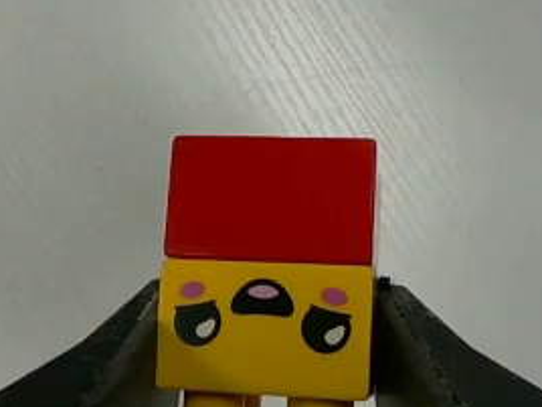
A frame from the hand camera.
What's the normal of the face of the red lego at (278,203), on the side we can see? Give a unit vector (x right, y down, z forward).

[-0.10, -0.17, -0.98]

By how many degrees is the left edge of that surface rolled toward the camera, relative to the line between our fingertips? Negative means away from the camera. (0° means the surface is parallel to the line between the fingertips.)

-4

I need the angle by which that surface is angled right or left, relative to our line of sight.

left by 5 degrees

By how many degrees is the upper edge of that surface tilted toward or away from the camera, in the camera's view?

away by 10 degrees

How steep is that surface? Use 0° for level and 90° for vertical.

7 degrees

